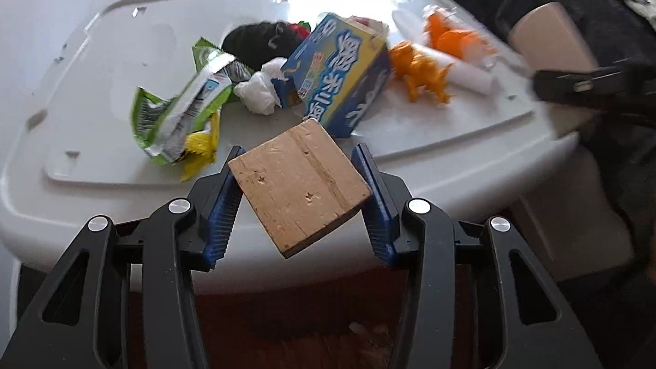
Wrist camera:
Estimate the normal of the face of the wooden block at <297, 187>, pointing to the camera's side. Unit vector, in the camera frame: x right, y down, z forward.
[0.05, -0.35, -0.94]

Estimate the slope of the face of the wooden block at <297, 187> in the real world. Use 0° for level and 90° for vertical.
12°

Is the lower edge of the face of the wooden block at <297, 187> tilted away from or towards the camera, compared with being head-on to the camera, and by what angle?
Towards the camera by 20°

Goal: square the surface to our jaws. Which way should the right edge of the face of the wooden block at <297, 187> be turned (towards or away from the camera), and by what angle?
Turn it away from the camera by 3°

